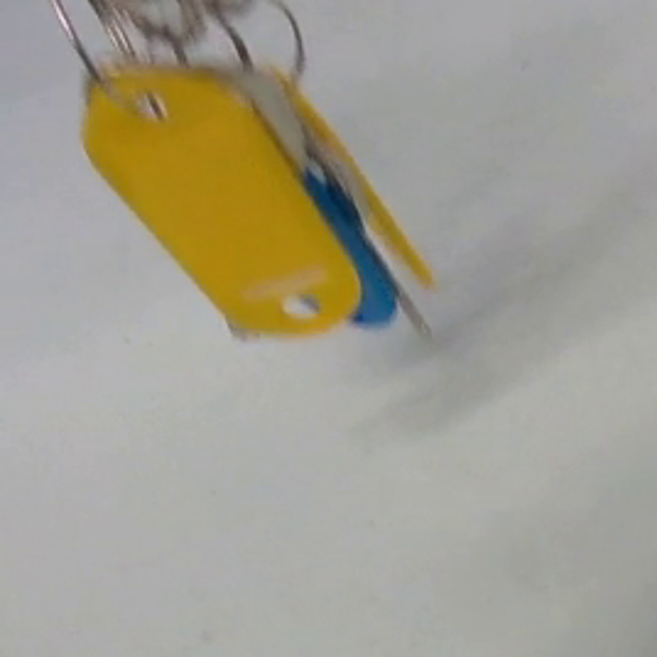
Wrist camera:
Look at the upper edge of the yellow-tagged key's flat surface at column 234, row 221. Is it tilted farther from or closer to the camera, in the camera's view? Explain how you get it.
Normal (right, down, forward): [0.18, 0.65, -0.74]
Result: closer to the camera
